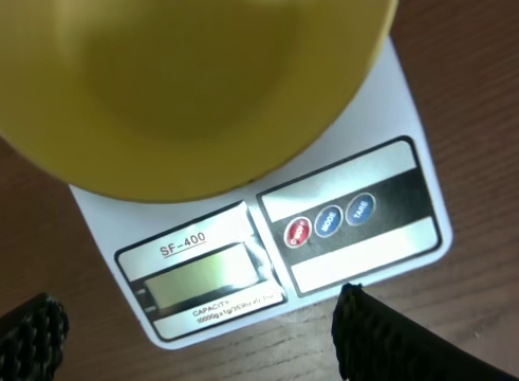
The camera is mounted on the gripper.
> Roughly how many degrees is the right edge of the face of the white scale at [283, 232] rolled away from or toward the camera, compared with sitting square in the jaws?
Toward by 4 degrees.
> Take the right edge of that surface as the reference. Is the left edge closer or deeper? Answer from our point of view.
Closer.
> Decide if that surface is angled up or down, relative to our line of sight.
Down.
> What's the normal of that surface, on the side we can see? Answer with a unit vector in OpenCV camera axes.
(0.10, 0.25, -0.96)
